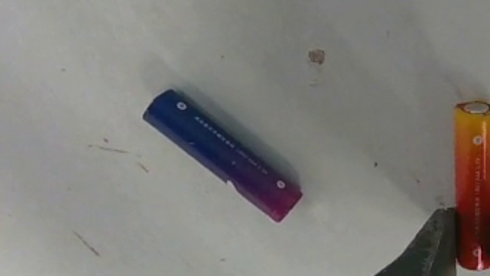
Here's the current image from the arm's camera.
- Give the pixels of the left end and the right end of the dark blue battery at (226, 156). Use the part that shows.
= (155, 100) and (292, 208)
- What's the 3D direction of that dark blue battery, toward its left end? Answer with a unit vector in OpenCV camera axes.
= x=-0.75, y=-0.65, z=0.11
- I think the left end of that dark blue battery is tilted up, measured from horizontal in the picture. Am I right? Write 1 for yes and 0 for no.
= 1
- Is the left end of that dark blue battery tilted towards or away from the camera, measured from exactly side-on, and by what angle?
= 7° away from the camera
